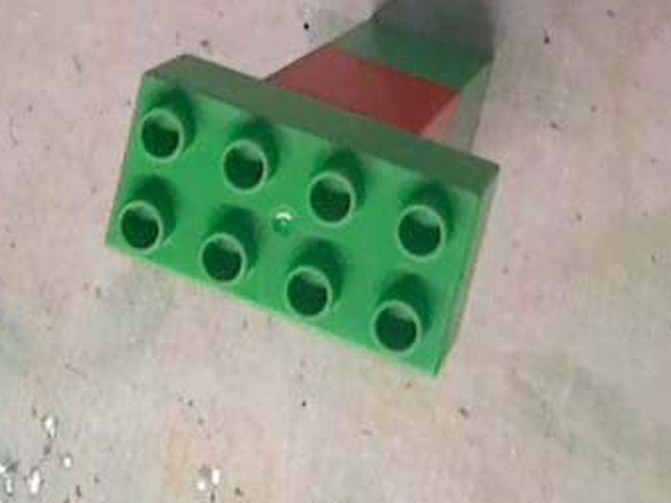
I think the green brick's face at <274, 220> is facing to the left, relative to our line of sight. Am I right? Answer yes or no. Yes
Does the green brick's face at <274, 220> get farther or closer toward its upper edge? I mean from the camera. Closer
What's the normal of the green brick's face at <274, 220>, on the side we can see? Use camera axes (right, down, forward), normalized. (-0.22, 0.36, -0.91)
